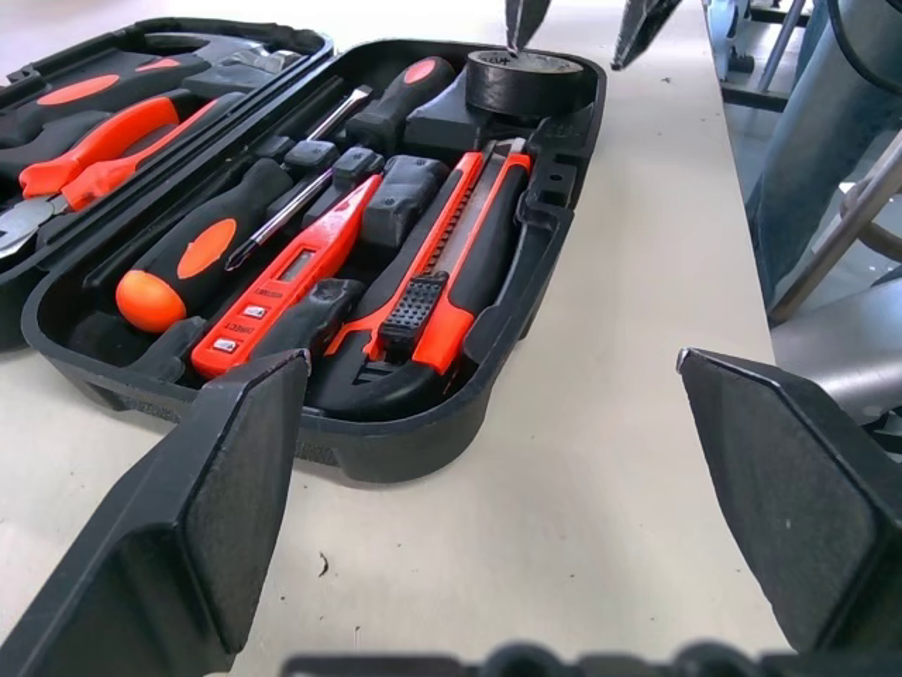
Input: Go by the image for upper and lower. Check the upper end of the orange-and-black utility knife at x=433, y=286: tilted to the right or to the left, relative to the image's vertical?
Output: To the right.
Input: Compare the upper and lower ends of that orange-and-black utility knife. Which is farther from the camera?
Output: The upper end.
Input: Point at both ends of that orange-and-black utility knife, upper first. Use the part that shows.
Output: x=520, y=138 and x=349, y=428
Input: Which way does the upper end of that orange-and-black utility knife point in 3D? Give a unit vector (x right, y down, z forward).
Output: (0.34, -0.67, 0.66)
